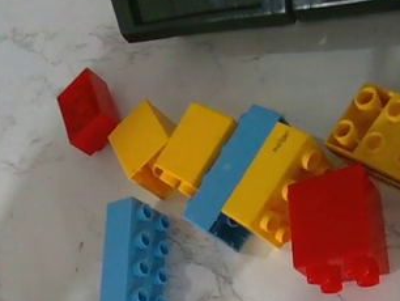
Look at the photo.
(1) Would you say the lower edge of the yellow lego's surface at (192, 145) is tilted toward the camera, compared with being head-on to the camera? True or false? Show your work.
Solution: Normal (right, down, forward): (-0.54, -0.44, -0.72)
Result: True
